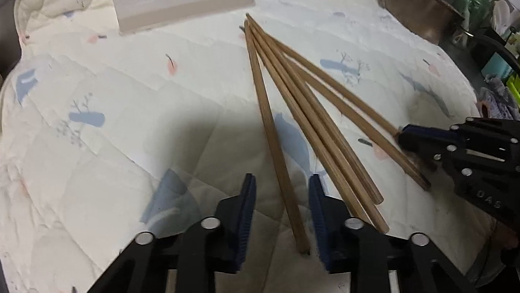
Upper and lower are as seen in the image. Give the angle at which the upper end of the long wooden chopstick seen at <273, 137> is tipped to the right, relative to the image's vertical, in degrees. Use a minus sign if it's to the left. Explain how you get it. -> Ends: upper <244, 20>; lower <303, 253>
Result: -14
